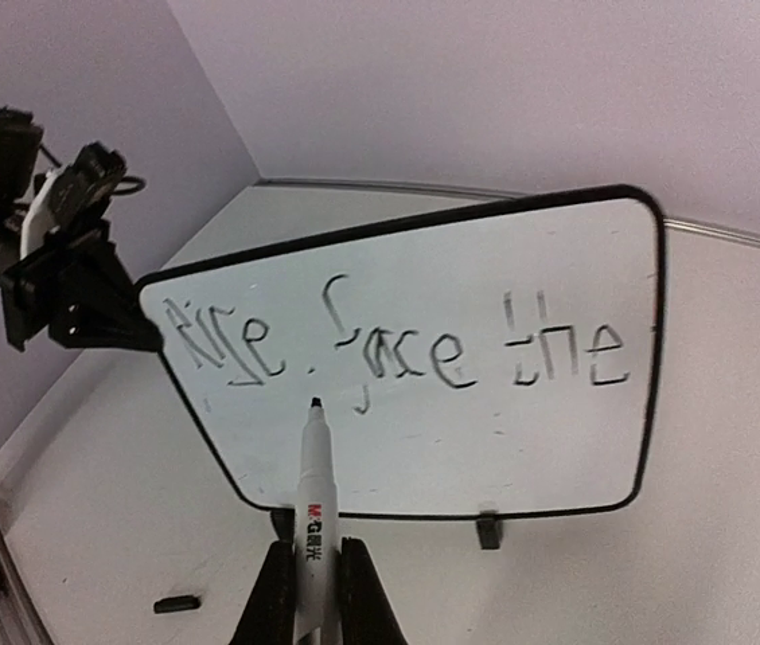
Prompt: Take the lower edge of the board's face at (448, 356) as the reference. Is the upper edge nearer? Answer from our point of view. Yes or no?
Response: yes

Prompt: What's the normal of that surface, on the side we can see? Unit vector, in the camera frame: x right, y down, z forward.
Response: [-0.21, 0.51, -0.84]

